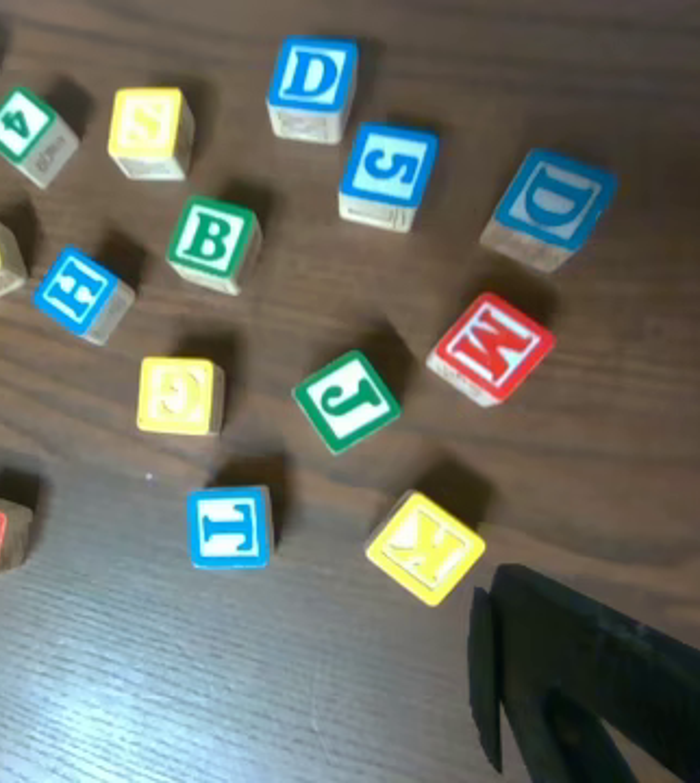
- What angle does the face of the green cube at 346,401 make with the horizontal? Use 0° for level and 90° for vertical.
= 1°
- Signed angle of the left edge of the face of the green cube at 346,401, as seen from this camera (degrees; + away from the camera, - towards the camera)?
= 0
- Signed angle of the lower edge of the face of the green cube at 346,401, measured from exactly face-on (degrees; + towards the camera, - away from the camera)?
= 4
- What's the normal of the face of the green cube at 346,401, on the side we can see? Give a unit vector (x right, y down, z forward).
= (0.00, -0.09, -1.00)
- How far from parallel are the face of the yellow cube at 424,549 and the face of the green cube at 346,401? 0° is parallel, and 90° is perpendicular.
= 1°
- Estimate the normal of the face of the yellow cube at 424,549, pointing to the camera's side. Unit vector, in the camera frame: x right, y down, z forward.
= (0.00, -0.10, -0.99)
